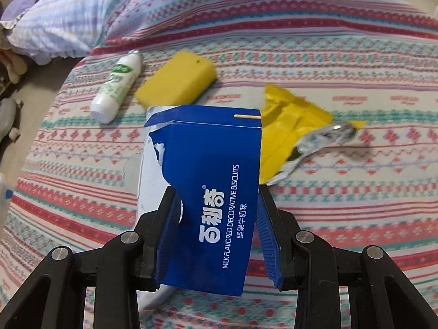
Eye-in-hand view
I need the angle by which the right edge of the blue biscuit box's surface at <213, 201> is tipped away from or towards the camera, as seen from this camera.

7 degrees towards

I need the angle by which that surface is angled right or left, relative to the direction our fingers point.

8 degrees left

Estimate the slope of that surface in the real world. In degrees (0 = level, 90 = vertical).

22 degrees

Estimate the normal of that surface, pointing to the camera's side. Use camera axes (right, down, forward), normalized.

[-0.10, -0.03, -0.99]

